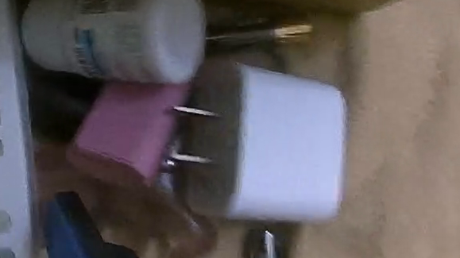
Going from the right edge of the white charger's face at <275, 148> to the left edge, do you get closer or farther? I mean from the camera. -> closer
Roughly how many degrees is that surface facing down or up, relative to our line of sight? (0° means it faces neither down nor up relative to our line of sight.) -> up by 4°
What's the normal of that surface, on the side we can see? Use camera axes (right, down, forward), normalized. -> [0.56, -0.09, -0.82]
